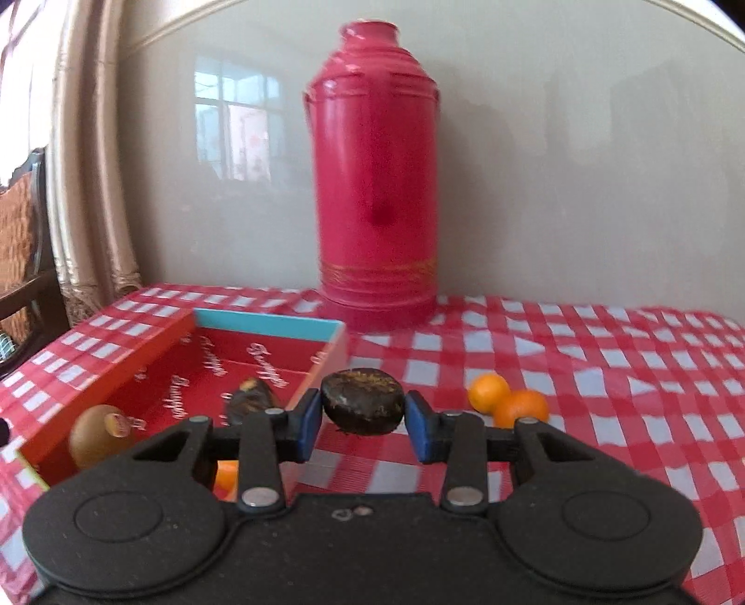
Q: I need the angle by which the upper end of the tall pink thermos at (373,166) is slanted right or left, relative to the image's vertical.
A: 5 degrees left
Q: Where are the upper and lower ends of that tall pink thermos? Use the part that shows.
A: (360,20) and (384,316)
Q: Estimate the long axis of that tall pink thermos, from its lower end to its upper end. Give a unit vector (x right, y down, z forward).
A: x=-0.07, y=-0.91, z=-0.41
